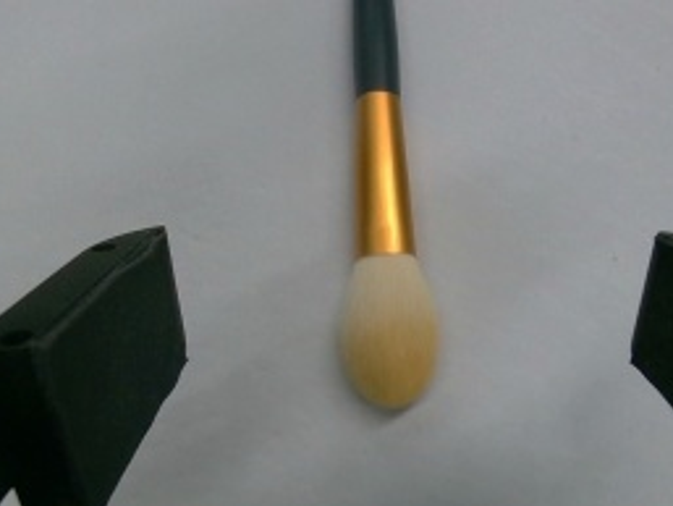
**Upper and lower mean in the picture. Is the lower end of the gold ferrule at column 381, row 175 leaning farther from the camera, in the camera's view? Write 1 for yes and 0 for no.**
0

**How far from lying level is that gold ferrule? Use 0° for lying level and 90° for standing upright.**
0°

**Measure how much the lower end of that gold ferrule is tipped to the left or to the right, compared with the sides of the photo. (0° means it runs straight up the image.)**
Right by 3°

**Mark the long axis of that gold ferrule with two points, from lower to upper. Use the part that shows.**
column 385, row 254 and column 377, row 92

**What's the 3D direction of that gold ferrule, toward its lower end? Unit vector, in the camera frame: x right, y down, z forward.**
[0.03, 0.95, -0.30]

